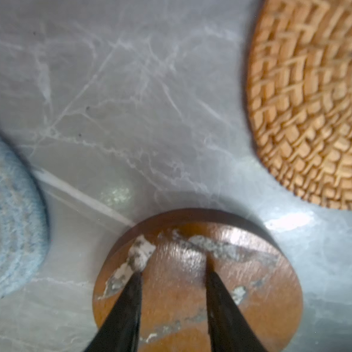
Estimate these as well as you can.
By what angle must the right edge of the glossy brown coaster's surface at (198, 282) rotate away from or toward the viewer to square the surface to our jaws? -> Turn it away from the viewer by 1°.
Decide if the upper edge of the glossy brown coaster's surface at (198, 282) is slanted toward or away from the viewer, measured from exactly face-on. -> Toward.
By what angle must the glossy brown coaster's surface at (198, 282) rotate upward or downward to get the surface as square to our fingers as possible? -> Turn it down by 7°.
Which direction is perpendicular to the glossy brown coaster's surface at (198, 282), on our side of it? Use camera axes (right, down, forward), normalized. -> [-0.02, 0.37, -0.93]
